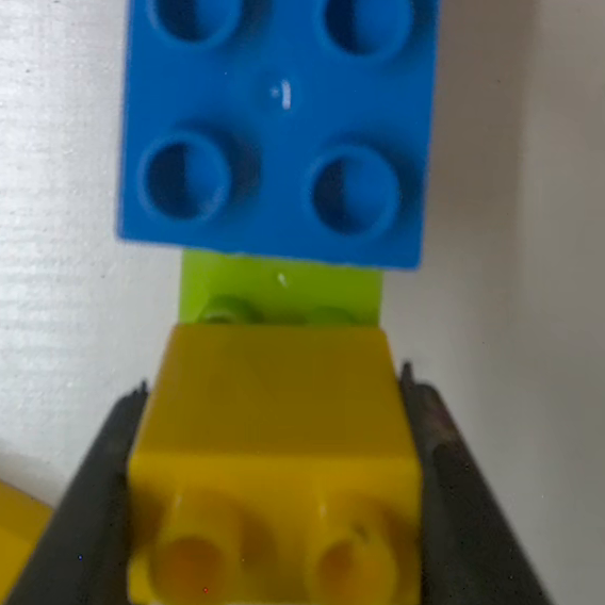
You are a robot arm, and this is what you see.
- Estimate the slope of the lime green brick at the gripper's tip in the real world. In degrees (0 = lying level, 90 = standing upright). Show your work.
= Ends: right (383,299); left (179,291)
Axis, left to right (right, down, forward): x=1.00, y=0.02, z=0.09
Up: x=0.00, y=0.37, z=-0.93
Result: 4 degrees
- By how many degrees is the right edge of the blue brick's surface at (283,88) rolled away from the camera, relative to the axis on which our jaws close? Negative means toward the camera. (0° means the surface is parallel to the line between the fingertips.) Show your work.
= Normal (right, down, forward): x=-0.02, y=0.32, z=-0.95
Line between the fingertips: x=1.00, y=0.00, z=0.07
Result: -5
